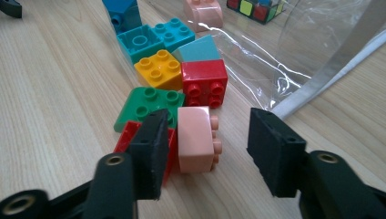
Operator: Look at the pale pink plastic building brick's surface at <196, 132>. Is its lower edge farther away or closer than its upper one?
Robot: closer
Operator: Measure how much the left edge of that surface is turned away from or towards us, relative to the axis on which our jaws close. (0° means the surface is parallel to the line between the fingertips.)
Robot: 0 degrees
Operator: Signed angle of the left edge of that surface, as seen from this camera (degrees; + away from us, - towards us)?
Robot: -1
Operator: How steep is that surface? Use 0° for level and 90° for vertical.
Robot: 1 degree
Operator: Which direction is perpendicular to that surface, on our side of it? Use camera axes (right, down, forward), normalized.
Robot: (0.01, -0.54, -0.84)
